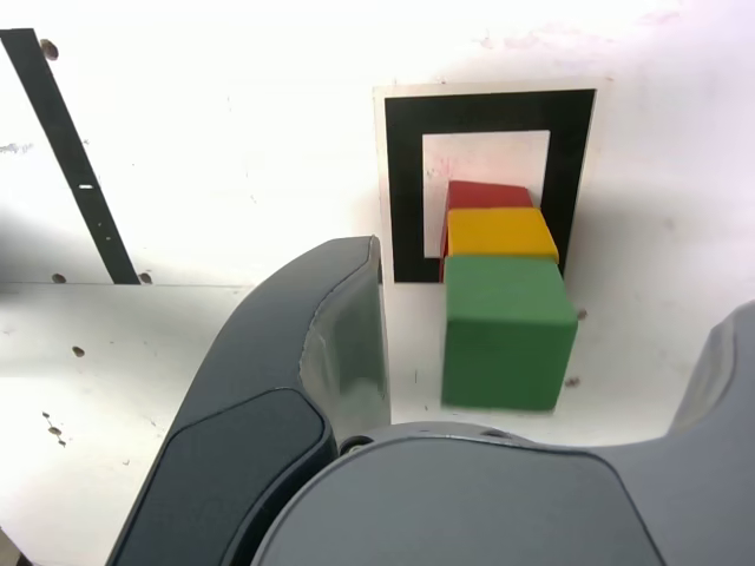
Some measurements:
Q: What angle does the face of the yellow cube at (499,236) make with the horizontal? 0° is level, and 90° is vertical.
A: 90 deg
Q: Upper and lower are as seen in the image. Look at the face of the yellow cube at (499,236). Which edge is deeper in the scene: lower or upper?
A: the upper edge
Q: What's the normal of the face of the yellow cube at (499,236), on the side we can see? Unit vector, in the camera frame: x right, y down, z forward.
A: x=-0.07, y=-0.84, z=-0.53
